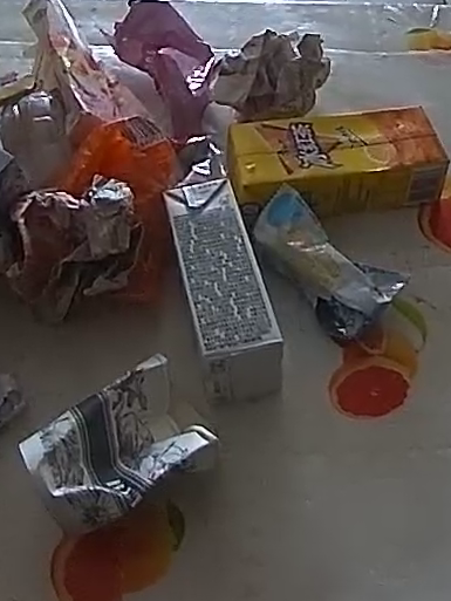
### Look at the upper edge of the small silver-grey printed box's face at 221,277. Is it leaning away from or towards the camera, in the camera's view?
away from the camera

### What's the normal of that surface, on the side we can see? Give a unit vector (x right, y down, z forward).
(-0.05, -0.56, -0.82)

